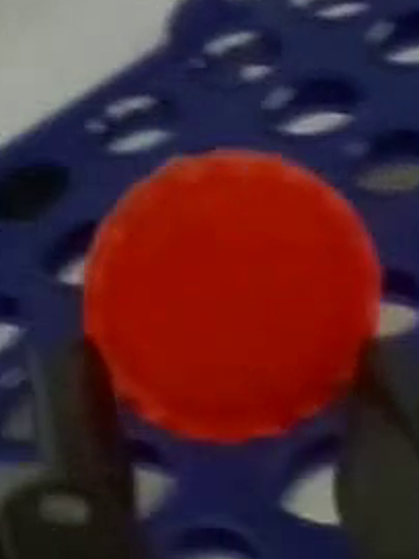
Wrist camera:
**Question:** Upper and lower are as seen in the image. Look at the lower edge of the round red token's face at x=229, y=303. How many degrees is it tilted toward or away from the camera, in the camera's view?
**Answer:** away from the camera by 6°

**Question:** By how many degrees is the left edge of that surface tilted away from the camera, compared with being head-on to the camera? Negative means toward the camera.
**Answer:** -4

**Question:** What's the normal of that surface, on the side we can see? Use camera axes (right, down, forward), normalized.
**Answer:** [0.06, 0.08, -1.00]

